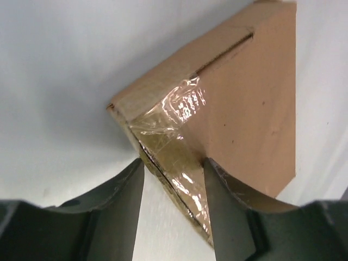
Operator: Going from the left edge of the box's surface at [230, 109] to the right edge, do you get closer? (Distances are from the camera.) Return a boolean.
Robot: False
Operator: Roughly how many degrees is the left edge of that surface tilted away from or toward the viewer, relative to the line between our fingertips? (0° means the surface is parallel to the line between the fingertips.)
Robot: 33 deg toward
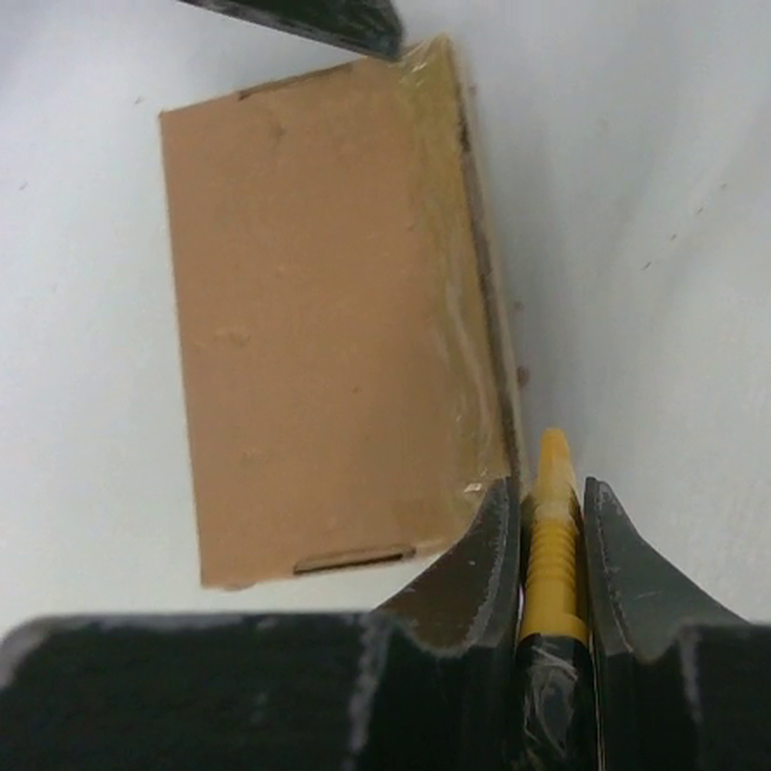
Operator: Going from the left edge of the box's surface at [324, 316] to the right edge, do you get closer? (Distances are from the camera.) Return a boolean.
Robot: True
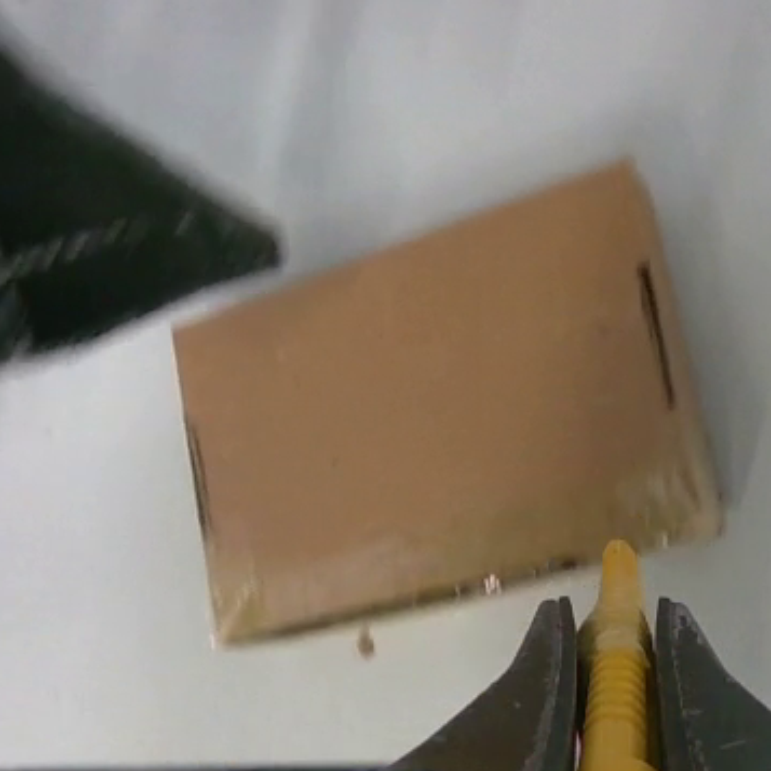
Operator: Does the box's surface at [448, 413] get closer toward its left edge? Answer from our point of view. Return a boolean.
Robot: False
